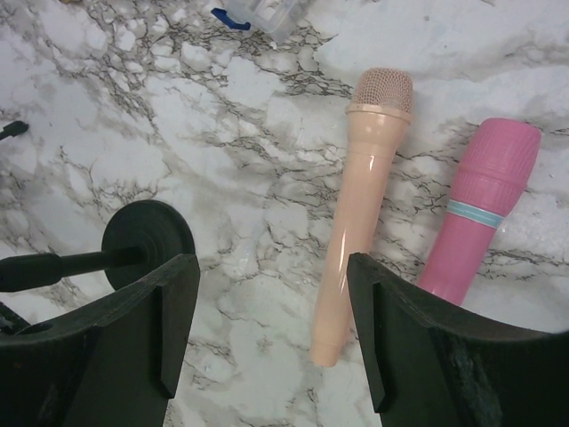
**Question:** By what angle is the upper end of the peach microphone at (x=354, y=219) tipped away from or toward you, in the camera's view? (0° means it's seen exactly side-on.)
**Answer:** toward me by 10°

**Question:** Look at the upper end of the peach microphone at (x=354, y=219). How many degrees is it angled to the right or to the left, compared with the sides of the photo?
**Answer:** to the right by 15°

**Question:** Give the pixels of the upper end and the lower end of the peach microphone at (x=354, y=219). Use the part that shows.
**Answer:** (x=392, y=69) and (x=316, y=364)

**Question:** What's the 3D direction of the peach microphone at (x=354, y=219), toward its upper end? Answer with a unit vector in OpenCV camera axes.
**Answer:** x=0.21, y=-0.96, z=-0.18

